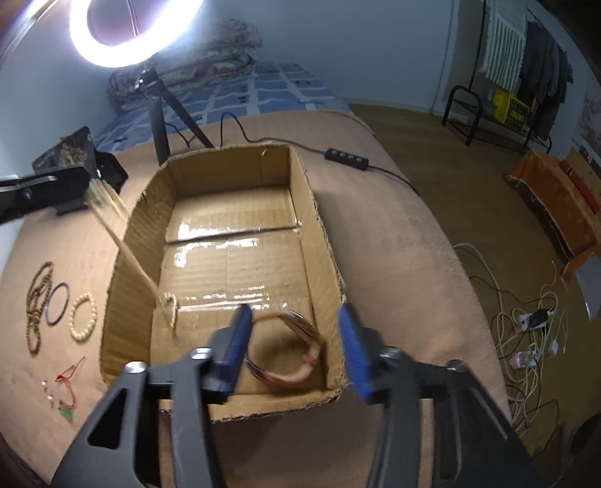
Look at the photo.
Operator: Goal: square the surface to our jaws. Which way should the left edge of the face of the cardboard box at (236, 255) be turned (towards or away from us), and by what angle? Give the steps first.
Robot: Normal (right, down, forward): [0.02, -0.59, -0.81]
Line between the fingertips: [1.00, 0.00, 0.02]
Result: 0°
